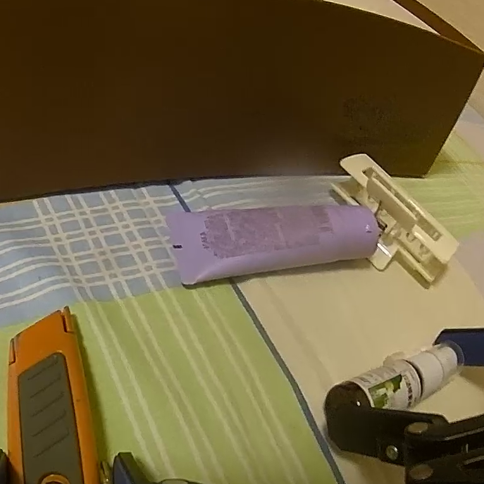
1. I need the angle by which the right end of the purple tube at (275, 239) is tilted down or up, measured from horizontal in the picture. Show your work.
Ends: right (379, 231); left (170, 251)
Result: up by 5°
